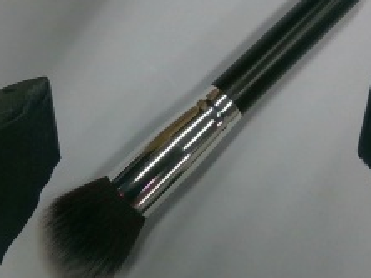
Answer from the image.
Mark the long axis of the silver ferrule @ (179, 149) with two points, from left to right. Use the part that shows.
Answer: (126, 200) and (230, 100)
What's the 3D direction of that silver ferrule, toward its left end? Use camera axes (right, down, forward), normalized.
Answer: [-0.72, 0.69, -0.11]
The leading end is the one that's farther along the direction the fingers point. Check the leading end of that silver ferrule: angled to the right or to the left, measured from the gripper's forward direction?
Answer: Right
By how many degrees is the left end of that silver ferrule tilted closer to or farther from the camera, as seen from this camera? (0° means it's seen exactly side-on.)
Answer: 5° closer
